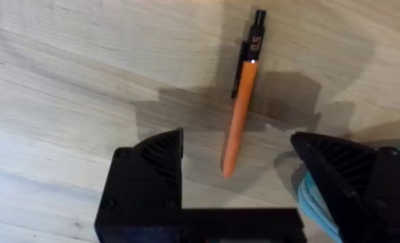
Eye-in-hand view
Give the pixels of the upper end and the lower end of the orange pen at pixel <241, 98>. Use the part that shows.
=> <258, 10> and <226, 177>
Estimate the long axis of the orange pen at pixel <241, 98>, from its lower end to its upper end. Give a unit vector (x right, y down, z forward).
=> [0.09, -0.87, -0.48]
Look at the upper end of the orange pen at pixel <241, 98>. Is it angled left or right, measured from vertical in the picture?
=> right
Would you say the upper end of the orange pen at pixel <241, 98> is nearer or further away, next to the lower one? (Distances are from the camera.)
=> nearer
